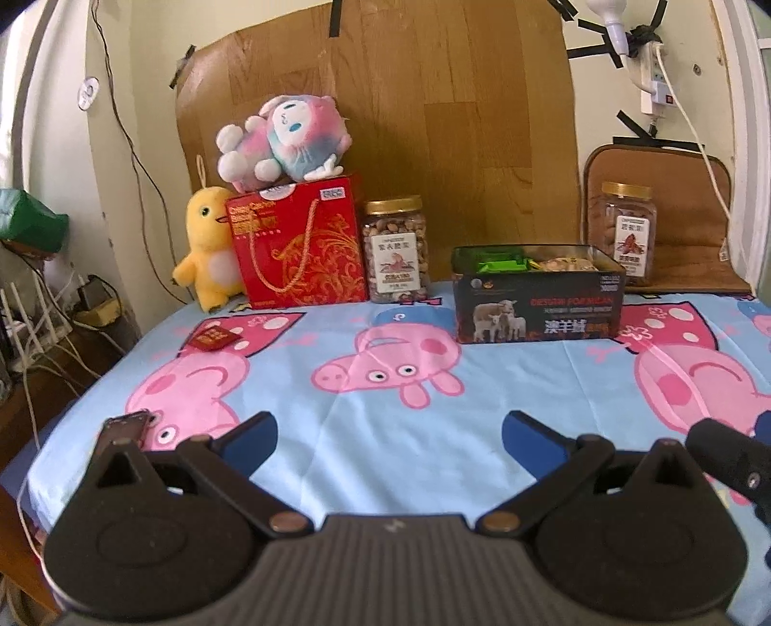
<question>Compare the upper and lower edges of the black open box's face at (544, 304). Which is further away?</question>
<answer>lower</answer>
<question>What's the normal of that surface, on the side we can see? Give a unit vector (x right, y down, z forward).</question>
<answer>[-0.17, 0.41, -0.90]</answer>
